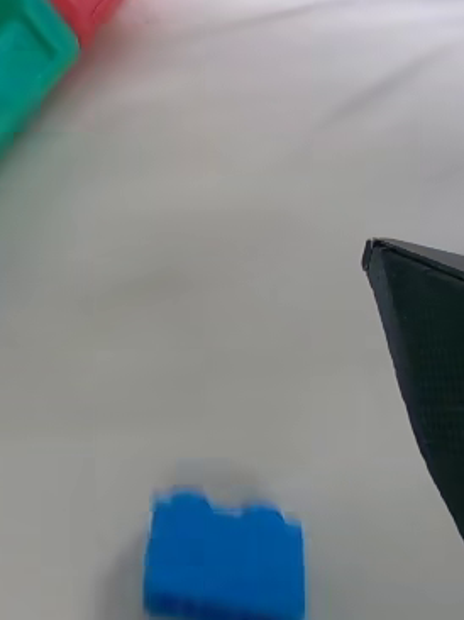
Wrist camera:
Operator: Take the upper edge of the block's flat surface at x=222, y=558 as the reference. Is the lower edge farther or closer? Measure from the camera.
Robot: Closer.
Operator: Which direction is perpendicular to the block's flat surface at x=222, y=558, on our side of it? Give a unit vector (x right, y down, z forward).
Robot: [0.02, -0.59, -0.81]
